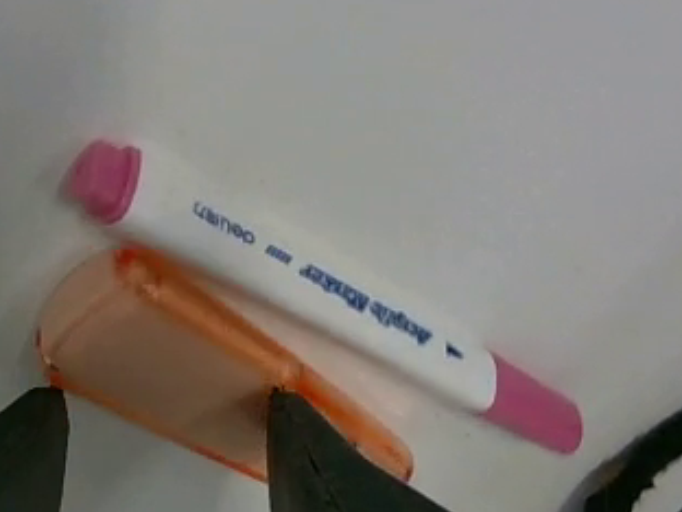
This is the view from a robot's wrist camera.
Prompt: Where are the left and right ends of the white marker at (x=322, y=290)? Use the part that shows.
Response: (x=78, y=155) and (x=583, y=437)

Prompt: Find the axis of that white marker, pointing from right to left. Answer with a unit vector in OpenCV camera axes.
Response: [-0.71, -0.43, -0.56]

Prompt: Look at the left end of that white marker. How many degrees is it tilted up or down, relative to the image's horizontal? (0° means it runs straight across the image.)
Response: up by 29°

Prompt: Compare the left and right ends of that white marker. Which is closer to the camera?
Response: left

